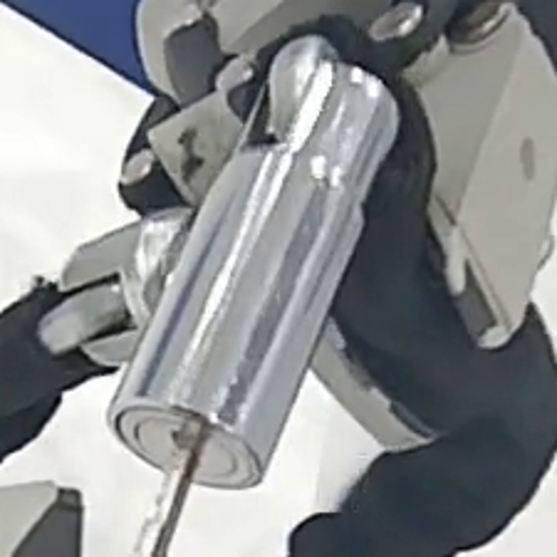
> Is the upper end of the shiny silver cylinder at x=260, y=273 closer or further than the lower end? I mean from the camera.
Further
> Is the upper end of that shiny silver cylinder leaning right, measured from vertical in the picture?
Yes
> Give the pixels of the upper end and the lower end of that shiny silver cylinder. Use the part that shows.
x=354, y=53 and x=173, y=474
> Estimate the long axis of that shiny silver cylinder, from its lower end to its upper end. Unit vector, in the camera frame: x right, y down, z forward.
x=0.32, y=-0.77, z=0.55
